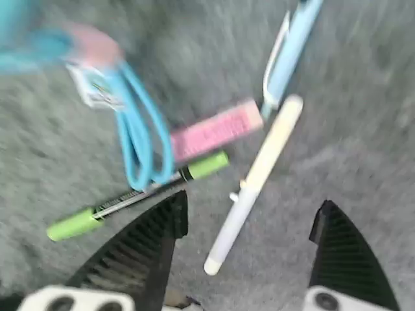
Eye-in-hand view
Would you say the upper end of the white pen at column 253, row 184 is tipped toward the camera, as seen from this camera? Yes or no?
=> Yes
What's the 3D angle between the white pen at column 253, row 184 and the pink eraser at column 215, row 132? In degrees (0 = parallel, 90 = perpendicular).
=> 44 degrees
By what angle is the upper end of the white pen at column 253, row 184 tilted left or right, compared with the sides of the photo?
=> Right by 27 degrees
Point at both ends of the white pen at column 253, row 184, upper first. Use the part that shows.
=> column 297, row 95 and column 208, row 274
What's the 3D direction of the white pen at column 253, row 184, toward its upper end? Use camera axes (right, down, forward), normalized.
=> x=0.36, y=-0.86, z=-0.36
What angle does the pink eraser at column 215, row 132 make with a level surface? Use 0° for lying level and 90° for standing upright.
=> 1 degree
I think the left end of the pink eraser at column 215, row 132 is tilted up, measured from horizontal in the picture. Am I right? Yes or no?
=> No
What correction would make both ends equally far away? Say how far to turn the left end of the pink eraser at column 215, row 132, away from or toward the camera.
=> Turn it toward the camera by 7 degrees
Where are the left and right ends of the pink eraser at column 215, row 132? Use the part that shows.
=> column 170, row 151 and column 259, row 112
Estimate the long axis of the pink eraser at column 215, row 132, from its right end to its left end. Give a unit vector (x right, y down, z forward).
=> x=-0.91, y=0.39, z=0.17
